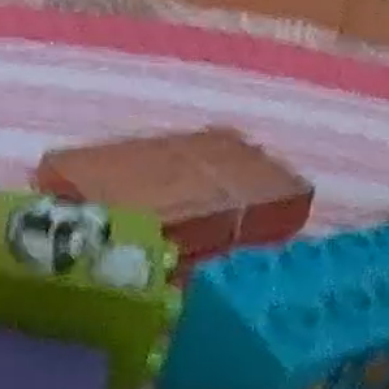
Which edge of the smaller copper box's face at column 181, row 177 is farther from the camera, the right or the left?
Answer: the right edge
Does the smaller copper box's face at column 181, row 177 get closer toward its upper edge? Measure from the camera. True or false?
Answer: false
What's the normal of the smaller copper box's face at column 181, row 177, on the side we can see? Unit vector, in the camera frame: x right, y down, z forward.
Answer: x=0.25, y=-0.83, z=-0.50
